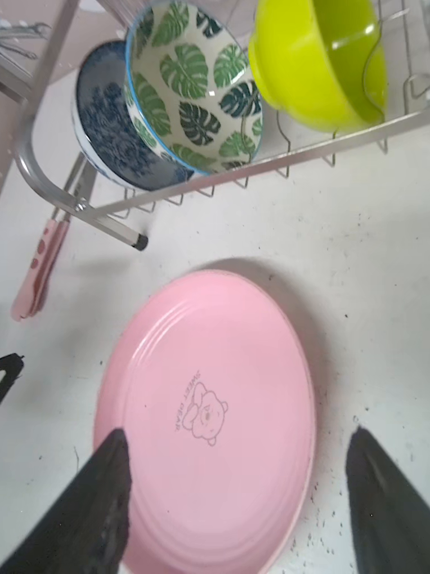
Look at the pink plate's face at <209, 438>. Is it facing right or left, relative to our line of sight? left
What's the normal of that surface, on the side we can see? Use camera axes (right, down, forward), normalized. (-0.60, -0.27, -0.75)
